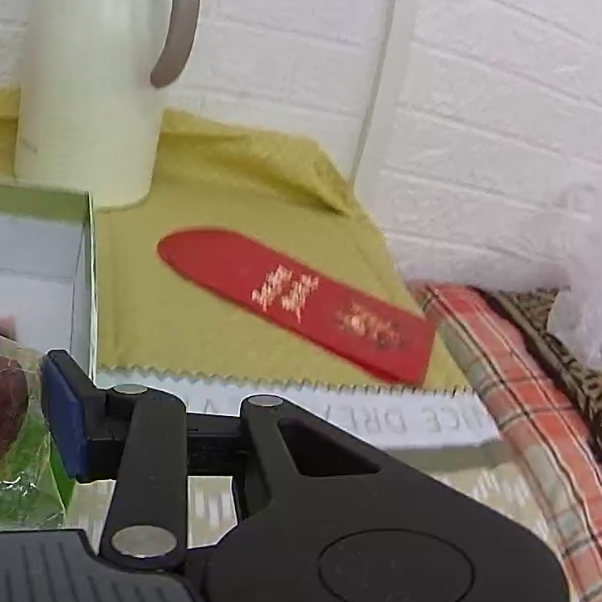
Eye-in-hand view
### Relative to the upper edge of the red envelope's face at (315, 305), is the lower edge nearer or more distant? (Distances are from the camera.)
nearer

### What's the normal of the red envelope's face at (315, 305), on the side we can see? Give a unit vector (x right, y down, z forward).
[0.30, -0.82, -0.49]

